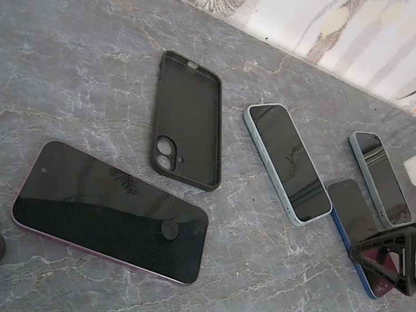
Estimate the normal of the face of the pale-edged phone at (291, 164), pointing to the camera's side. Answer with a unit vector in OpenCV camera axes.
[0.47, -0.50, -0.72]
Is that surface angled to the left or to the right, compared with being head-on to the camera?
Right
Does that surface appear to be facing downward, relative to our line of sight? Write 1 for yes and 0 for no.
0
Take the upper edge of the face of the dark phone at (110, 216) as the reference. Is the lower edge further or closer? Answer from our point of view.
Closer
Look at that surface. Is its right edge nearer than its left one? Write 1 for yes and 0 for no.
0
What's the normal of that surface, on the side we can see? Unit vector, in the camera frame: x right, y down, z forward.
[0.48, -0.48, -0.73]
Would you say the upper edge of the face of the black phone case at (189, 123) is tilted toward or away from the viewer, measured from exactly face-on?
Away
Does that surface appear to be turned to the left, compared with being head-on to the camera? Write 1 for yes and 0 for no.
0
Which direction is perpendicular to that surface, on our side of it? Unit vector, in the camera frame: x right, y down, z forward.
[0.46, -0.52, -0.72]
